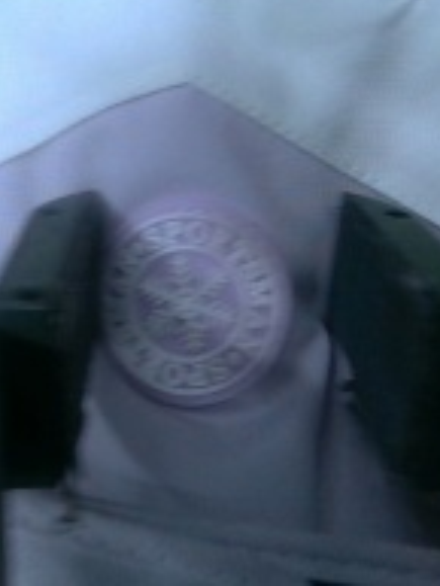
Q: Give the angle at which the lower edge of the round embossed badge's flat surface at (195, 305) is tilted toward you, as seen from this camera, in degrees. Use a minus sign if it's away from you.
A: 2
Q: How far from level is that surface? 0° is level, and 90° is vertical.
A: 11°.
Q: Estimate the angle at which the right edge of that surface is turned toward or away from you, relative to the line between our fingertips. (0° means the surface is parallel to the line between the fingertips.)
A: Toward by 6°.
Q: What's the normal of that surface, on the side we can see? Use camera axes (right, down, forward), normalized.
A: [0.01, -0.05, -1.00]
